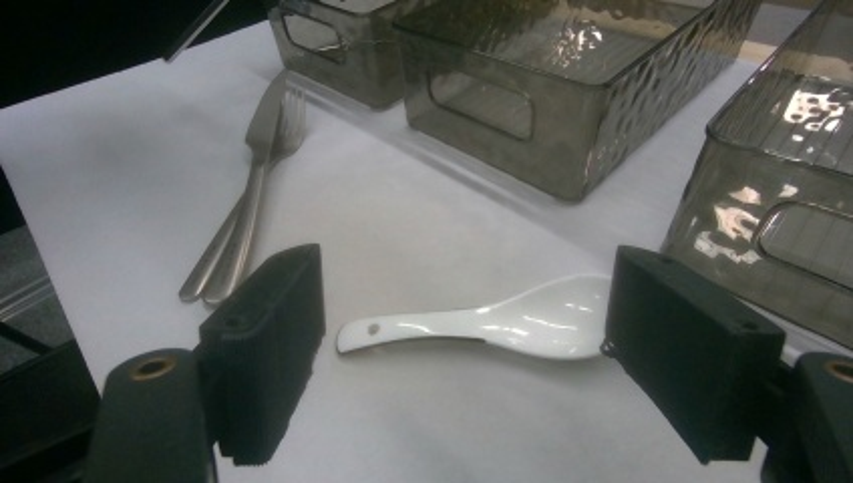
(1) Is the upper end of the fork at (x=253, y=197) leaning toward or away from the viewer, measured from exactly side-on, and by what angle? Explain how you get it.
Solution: Ends: upper (x=306, y=94); lower (x=198, y=306)
Axis, lower to upper (right, down, forward): (0.08, -0.74, 0.66)
Result: 44 degrees away
